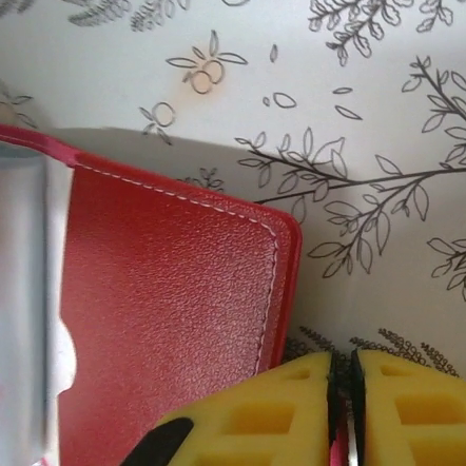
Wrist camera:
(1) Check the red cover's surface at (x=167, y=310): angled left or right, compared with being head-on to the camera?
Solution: Left
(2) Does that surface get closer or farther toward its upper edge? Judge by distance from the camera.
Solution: Closer
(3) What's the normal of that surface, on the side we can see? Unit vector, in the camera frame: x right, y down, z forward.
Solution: (-0.55, 0.21, -0.81)
